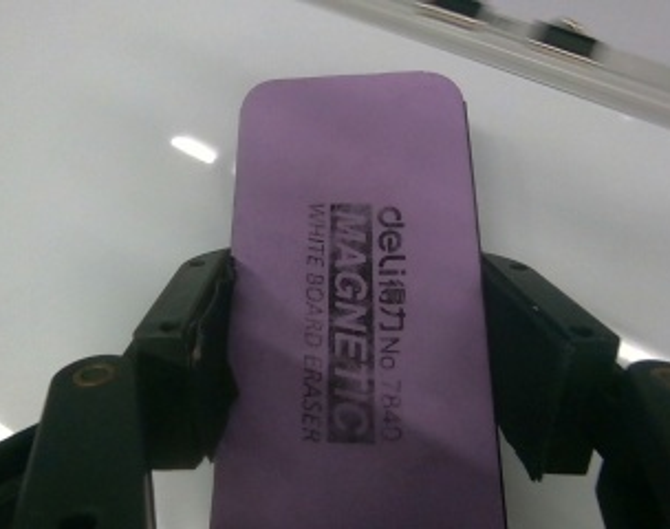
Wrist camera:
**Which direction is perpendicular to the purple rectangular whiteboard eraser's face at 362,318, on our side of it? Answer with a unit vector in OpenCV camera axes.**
[-0.05, -0.26, -0.96]

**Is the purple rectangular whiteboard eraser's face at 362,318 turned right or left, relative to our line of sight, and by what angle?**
0°

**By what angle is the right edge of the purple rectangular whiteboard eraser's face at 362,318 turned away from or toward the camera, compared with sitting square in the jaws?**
toward by 7°

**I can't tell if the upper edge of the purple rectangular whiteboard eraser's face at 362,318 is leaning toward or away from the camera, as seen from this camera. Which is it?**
away

